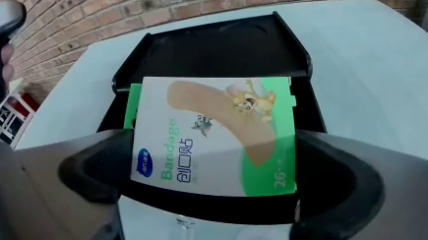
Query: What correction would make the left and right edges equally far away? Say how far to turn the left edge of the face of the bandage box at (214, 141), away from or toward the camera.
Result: turn it toward the camera by 4 degrees
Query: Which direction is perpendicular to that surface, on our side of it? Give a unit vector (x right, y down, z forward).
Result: x=-0.08, y=-0.09, z=-0.99
